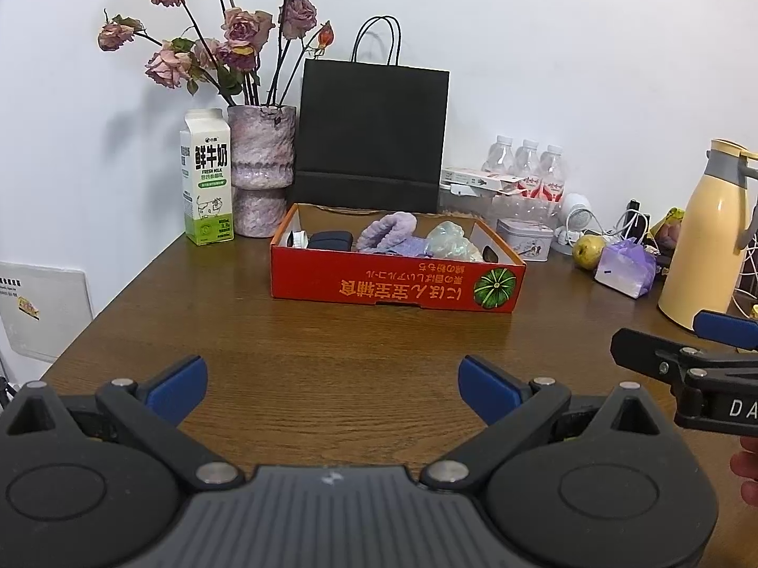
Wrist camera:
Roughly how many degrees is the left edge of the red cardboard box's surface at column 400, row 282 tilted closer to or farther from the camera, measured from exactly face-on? Closer by 7°.
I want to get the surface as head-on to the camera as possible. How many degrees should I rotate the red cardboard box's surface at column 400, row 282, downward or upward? Turn it up by 28°.
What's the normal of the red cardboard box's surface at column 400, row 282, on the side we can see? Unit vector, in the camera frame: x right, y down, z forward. (0.06, 0.47, -0.88)
